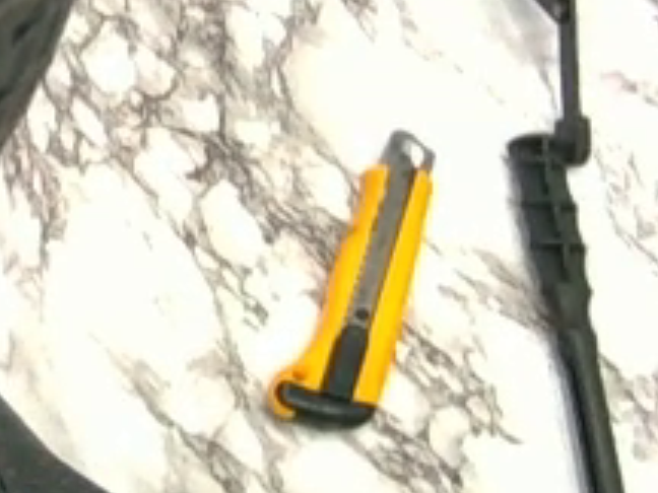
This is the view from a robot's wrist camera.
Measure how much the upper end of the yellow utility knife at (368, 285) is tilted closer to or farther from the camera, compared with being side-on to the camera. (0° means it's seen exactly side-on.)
34° farther

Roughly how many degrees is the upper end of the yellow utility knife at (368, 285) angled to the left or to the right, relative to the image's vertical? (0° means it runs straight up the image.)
18° right

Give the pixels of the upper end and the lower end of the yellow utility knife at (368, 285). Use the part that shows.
(417, 136) and (320, 431)

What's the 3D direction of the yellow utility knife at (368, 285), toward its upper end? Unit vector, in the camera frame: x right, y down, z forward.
[0.26, -0.78, 0.57]

